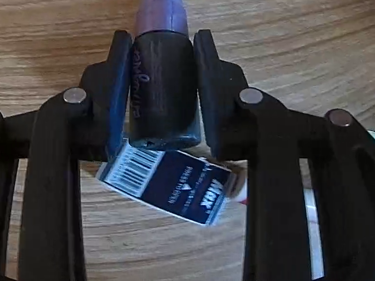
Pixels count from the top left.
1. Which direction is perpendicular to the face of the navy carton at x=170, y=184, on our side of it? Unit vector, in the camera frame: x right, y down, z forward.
x=0.14, y=-0.04, z=-0.99
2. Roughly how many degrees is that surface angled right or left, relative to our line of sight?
5° right
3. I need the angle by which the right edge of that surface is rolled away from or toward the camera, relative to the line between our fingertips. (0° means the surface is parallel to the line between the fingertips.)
3° away
